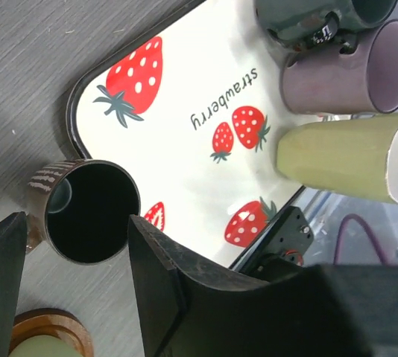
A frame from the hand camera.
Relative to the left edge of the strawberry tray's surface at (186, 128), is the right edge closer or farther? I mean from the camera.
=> Farther.
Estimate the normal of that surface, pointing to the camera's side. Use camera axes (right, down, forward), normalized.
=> (0.70, 0.13, -0.70)
